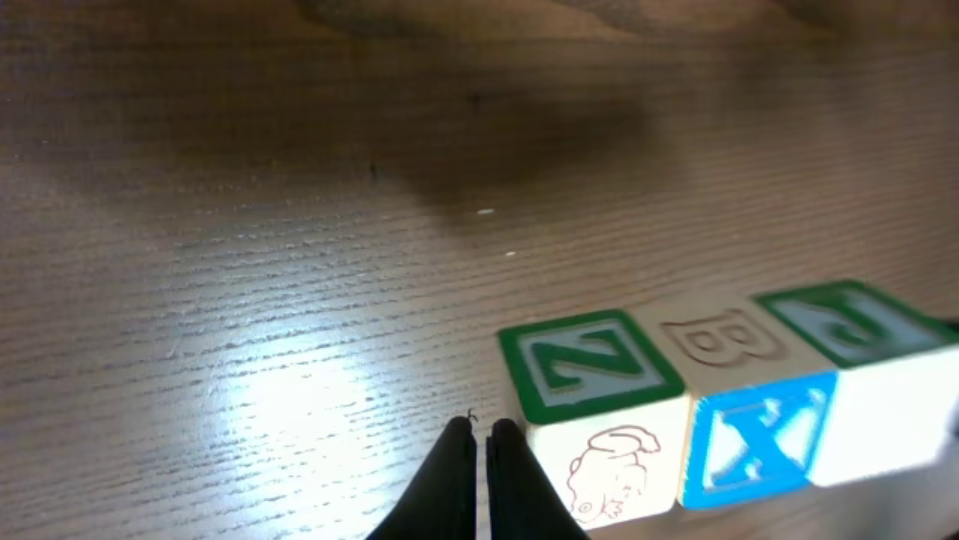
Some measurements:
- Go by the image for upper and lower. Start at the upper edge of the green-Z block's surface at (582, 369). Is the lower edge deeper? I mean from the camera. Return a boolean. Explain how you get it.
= Normal (right, down, forward): x=-0.02, y=-0.87, z=-0.49
Result: False
